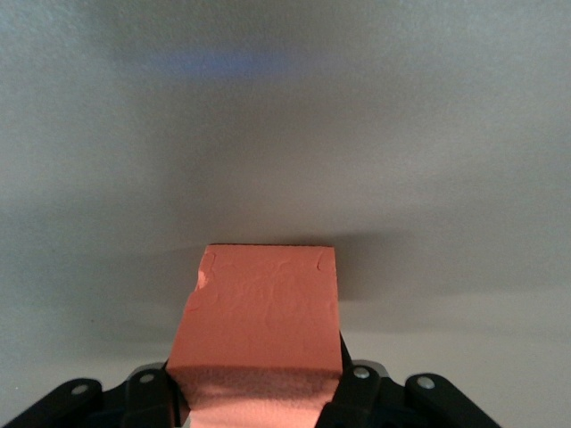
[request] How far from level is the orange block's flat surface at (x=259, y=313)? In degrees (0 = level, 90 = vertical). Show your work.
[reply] Normal (right, down, forward): (-0.02, -0.79, -0.61)
Up: (-0.07, 0.56, -0.82)
Result: 87 degrees.
